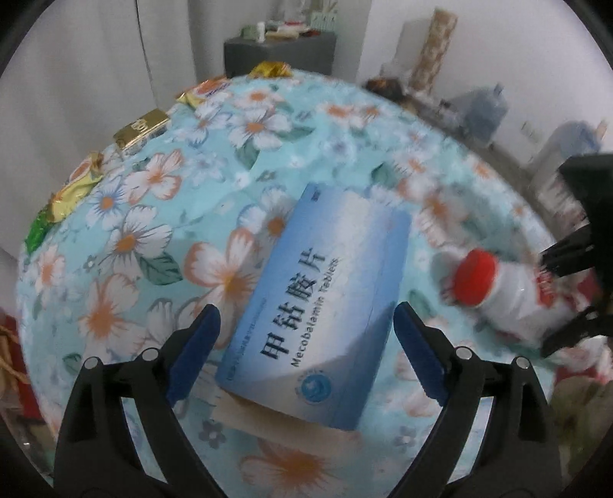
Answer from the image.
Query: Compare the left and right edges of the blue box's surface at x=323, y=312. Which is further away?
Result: Right
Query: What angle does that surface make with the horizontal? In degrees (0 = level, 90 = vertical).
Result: 3°
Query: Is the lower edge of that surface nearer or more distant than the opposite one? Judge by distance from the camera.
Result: Nearer
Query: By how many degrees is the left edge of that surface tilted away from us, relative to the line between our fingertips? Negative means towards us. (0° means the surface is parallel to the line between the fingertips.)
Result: -6
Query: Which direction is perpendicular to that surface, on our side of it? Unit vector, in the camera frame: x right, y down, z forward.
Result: x=0.12, y=-0.45, z=-0.89
